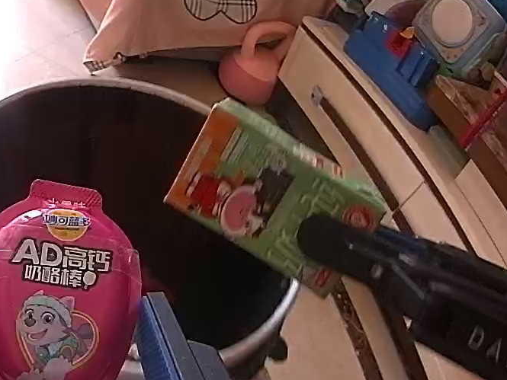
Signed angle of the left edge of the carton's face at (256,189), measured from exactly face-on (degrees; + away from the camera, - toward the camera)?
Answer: 4
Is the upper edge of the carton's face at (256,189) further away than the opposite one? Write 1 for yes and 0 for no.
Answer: 0
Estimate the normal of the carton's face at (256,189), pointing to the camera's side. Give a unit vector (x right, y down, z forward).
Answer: (-0.08, 0.30, -0.95)
